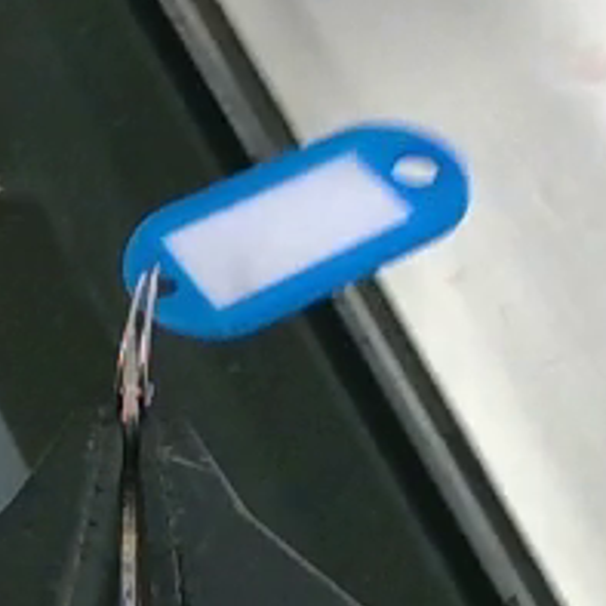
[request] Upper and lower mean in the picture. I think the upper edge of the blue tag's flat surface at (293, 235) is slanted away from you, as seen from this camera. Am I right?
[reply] yes
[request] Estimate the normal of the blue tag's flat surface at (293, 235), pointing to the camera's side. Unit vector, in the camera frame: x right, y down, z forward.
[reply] (0.09, -0.52, -0.85)
